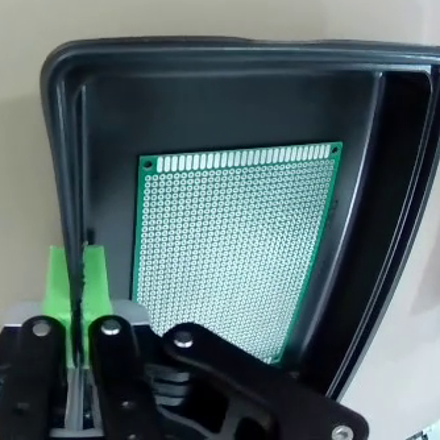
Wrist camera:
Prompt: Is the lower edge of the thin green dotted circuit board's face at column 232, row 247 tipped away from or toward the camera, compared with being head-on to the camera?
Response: away from the camera

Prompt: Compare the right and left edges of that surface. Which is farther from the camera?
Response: the right edge

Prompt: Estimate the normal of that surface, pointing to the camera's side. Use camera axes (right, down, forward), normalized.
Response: [0.33, 0.55, -0.76]

